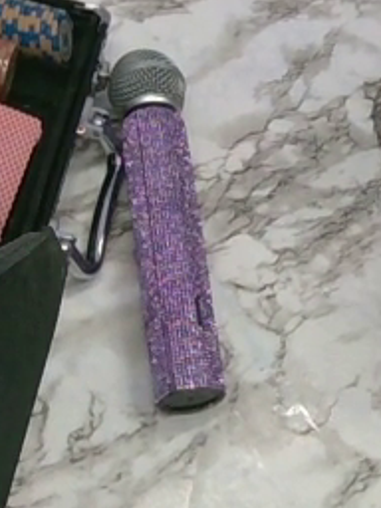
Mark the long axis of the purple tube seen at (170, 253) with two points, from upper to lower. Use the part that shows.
(150, 104) and (191, 408)
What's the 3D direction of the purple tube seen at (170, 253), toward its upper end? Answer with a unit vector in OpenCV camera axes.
(-0.14, -0.87, 0.48)
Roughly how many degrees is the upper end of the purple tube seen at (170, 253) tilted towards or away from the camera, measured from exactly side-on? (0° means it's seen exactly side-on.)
away from the camera by 30 deg
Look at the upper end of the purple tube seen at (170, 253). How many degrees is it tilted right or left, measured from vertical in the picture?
left by 8 deg
